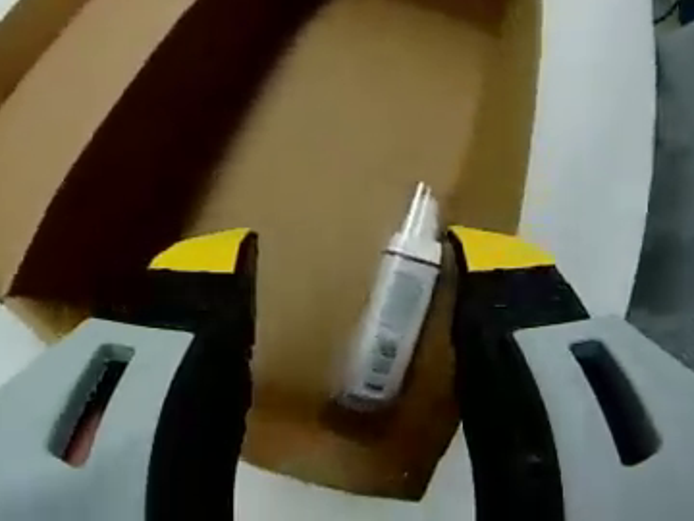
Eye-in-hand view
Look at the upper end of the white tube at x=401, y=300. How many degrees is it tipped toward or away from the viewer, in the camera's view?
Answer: away from the viewer by 9°
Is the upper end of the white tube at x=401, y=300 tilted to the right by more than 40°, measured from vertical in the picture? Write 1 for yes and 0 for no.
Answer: 0
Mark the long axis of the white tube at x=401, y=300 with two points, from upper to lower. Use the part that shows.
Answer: x=432, y=184 and x=364, y=411
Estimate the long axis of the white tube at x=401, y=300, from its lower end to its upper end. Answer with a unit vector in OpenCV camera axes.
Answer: (0.30, -0.93, 0.20)
